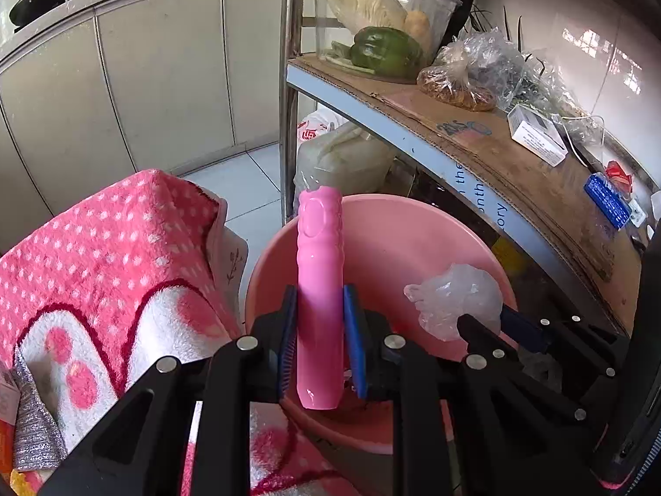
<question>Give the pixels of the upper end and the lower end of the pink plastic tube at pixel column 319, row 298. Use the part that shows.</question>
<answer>column 319, row 186 and column 320, row 409</answer>
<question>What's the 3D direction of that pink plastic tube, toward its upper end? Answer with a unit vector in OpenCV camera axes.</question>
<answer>(-0.02, -0.95, 0.33)</answer>
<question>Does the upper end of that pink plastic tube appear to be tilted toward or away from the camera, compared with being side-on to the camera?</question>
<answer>away from the camera</answer>
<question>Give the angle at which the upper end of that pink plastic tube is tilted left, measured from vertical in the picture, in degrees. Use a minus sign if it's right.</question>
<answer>0</answer>
